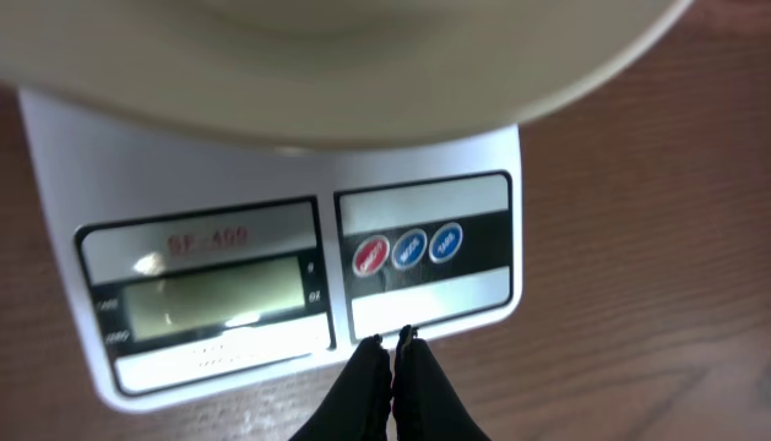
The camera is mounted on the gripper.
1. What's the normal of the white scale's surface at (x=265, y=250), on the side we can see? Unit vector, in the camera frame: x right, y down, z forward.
x=0.30, y=0.18, z=-0.94
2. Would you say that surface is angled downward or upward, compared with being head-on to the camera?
Downward.
